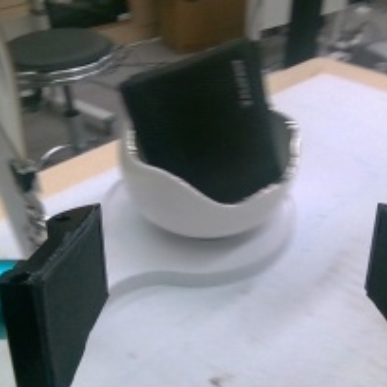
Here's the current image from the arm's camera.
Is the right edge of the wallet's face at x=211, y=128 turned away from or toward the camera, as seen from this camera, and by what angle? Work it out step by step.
Normal (right, down, forward): x=0.24, y=0.33, z=-0.91
Result: Away by 16°

